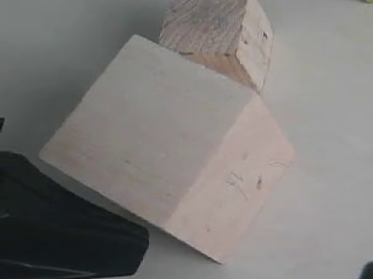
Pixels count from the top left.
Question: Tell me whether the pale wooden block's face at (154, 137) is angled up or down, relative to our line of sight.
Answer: up

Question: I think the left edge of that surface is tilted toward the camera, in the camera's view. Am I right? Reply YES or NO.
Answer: NO

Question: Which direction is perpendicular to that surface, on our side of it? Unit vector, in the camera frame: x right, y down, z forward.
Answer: x=-0.39, y=-0.37, z=-0.84

